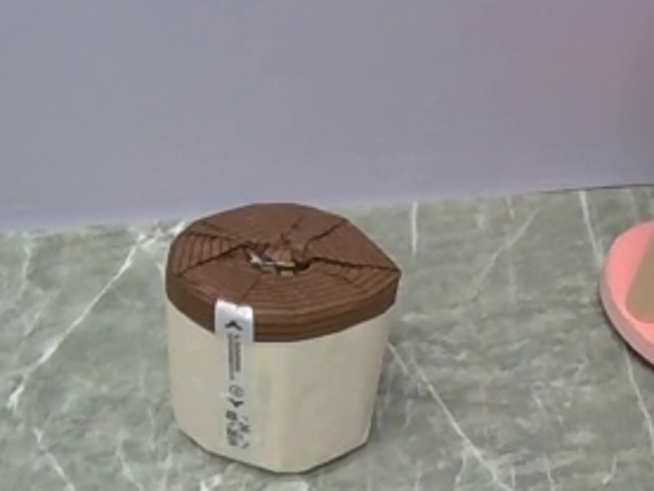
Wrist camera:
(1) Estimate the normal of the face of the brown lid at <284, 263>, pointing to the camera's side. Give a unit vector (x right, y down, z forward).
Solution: [0.11, -0.81, -0.57]
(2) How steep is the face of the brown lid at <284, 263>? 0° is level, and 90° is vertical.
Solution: 4°
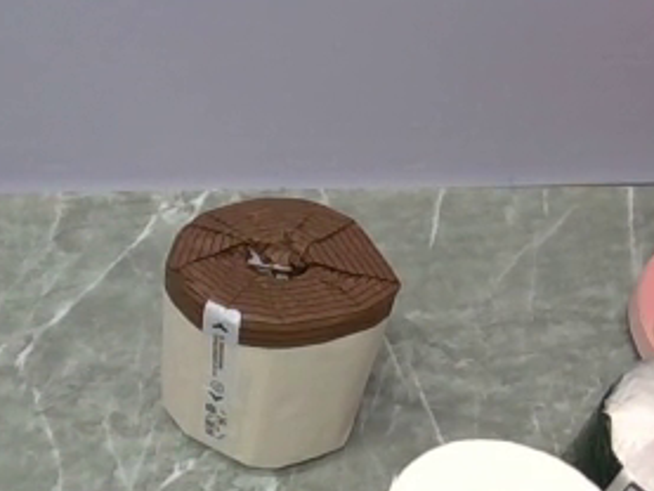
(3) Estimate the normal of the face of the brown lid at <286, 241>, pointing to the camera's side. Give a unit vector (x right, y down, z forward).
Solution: [0.18, -0.76, -0.63]
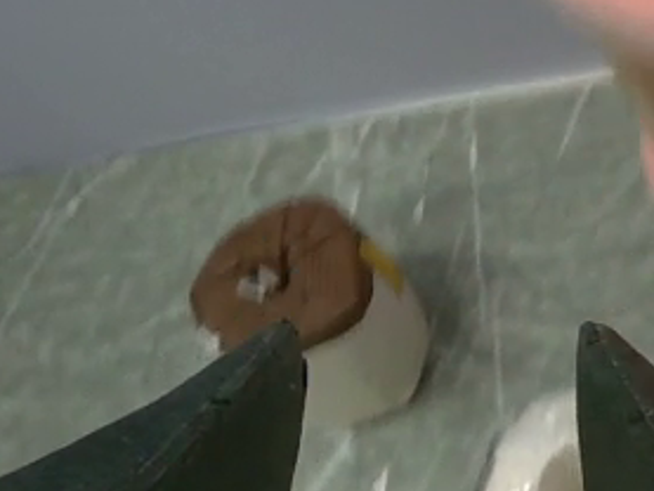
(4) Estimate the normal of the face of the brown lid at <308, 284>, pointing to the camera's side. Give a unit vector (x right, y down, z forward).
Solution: [-0.48, -0.46, -0.75]
